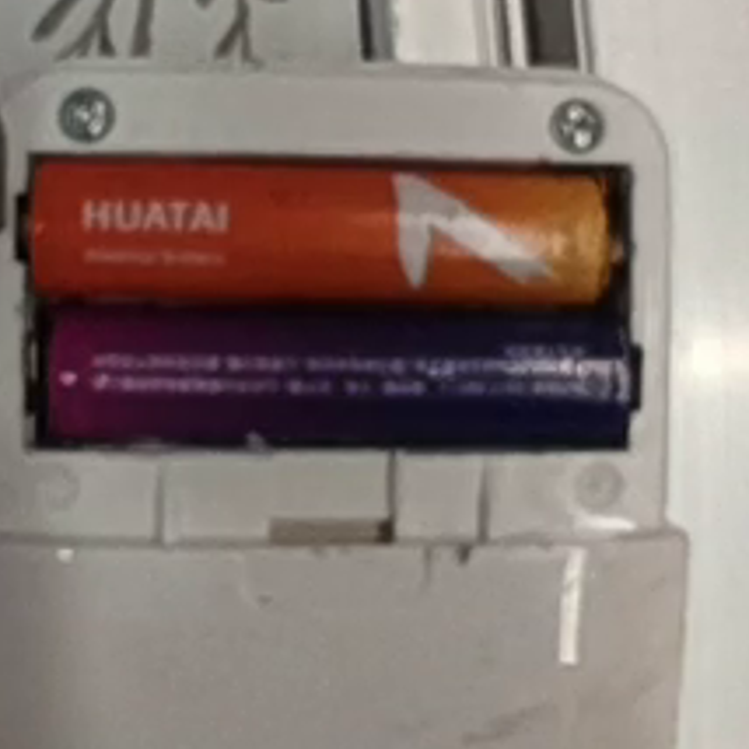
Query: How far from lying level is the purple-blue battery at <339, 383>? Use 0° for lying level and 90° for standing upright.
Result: 2 degrees.
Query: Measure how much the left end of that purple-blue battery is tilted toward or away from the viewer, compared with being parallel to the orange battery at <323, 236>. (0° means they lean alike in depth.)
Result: Away from the viewer by 1 degree.
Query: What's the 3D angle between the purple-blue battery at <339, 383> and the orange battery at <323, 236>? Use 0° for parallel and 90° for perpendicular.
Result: 2 degrees.
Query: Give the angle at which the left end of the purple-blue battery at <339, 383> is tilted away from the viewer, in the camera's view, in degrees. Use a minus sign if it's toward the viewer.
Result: -6
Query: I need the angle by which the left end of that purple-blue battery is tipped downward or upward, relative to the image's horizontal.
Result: 0 degrees.
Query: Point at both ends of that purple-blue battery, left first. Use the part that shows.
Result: <42, 380> and <635, 380>
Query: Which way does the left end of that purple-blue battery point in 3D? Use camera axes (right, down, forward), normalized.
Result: (-0.99, 0.00, -0.12)
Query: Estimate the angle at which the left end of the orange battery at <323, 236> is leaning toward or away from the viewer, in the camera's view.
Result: Toward the viewer by 6 degrees.
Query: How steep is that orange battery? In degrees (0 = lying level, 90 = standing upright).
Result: 0 degrees.
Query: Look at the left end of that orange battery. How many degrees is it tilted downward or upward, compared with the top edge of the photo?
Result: Upward by 1 degree.
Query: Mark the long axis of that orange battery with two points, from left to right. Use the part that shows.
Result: <29, 229> and <618, 244>
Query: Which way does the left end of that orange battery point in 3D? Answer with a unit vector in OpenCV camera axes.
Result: (-0.99, -0.01, -0.14)
